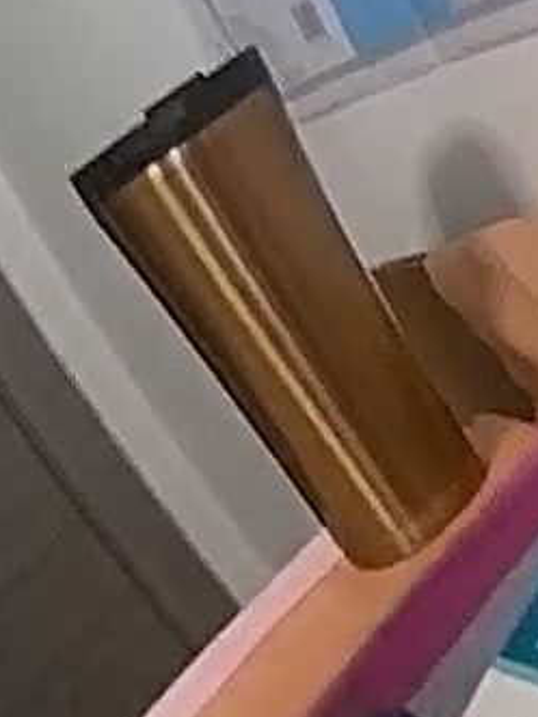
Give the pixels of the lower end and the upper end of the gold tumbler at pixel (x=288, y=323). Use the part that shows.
(x=431, y=540) and (x=157, y=101)

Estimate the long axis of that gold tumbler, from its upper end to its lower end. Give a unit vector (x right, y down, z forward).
(0.56, 0.79, 0.25)

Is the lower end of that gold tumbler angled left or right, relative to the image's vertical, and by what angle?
32 degrees right

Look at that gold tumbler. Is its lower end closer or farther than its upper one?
farther

